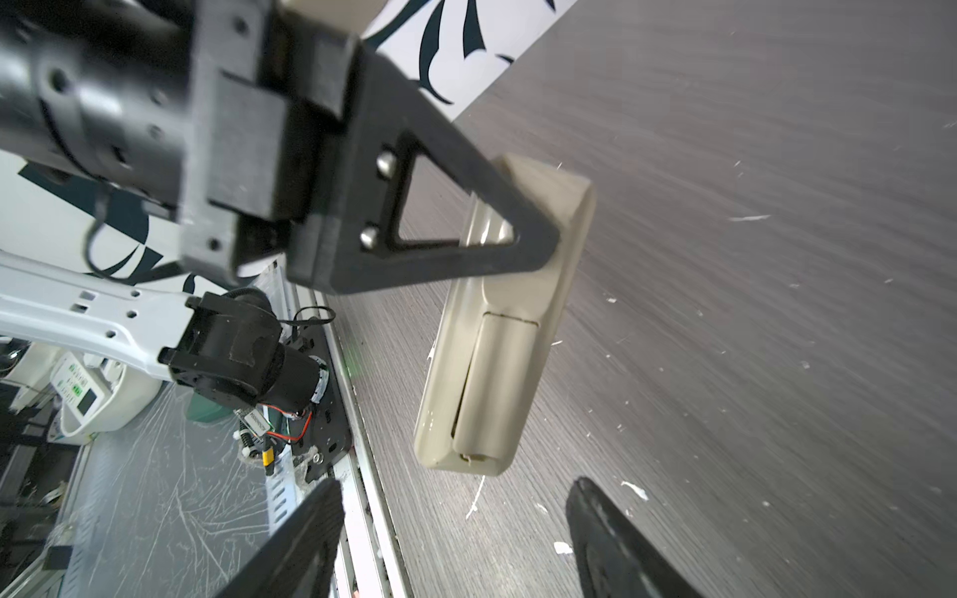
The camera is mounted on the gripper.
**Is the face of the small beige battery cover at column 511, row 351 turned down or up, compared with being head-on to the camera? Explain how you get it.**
Normal (right, down, forward): x=0.18, y=0.17, z=-0.97
Result: down

